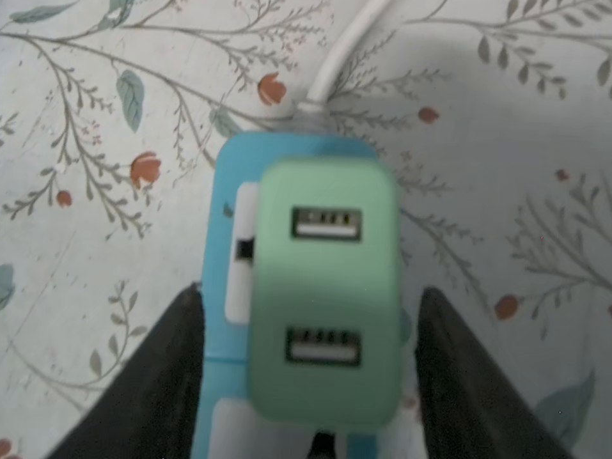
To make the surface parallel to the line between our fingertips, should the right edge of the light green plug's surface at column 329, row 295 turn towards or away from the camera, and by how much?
turn it 4 deg away from the camera
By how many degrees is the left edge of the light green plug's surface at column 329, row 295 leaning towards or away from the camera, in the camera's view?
2 deg away
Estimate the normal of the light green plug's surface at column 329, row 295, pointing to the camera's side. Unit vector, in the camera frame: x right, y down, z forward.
(-0.08, 0.04, -1.00)
